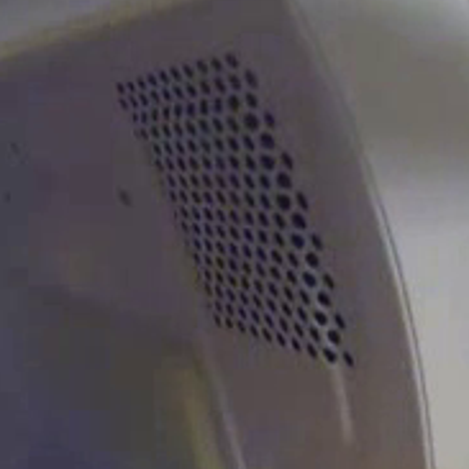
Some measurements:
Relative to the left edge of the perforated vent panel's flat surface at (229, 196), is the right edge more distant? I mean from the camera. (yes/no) no
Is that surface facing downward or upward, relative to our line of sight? downward
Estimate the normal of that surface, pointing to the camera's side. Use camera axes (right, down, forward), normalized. x=-0.82, y=0.33, z=-0.47
